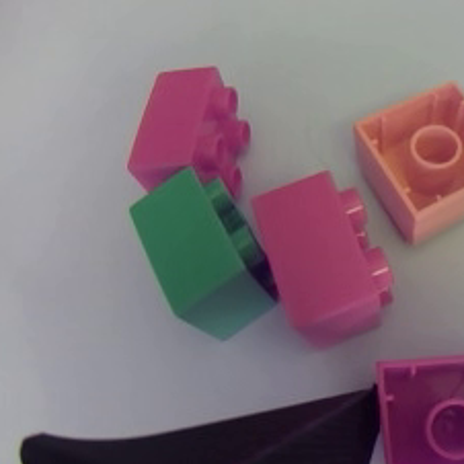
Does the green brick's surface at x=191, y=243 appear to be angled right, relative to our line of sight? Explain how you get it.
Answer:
Normal (right, down, forward): (-0.30, -0.38, -0.87)
Result: no
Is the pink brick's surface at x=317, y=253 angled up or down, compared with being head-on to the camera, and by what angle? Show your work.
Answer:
Normal (right, down, forward): (-0.30, -0.37, -0.88)
Result: up by 19°
